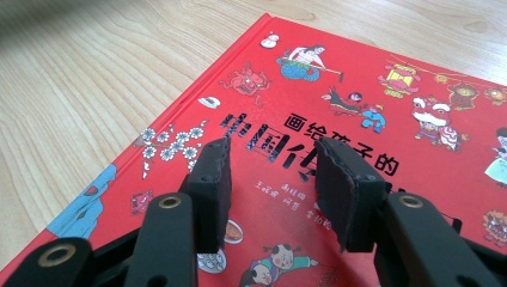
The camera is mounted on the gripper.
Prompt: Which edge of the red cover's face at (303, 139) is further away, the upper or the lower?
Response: upper

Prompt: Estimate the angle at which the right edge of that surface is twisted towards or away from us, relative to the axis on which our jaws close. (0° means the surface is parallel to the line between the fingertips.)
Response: 5 deg towards

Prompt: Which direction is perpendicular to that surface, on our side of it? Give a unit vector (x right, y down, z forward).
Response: x=-0.08, y=-0.53, z=-0.84

